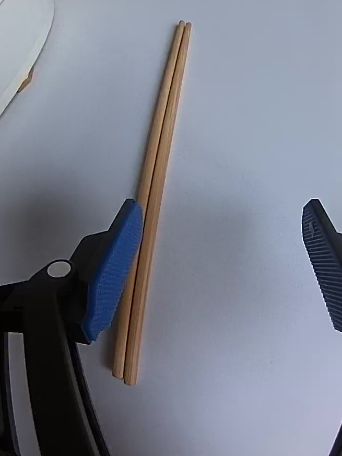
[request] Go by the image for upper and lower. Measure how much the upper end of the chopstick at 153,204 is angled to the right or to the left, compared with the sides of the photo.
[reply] right by 9 degrees
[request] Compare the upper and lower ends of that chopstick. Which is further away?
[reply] upper
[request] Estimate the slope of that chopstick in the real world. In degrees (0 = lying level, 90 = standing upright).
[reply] 0 degrees
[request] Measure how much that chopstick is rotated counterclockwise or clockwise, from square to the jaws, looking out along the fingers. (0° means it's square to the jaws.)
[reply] CW by 8 degrees
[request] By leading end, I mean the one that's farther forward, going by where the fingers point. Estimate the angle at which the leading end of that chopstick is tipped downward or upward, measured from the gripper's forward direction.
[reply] up by 49 degrees
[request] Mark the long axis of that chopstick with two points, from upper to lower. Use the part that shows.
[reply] 190,23 and 130,385
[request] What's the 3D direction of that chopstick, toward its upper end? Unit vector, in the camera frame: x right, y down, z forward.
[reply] [0.15, -0.98, 0.14]
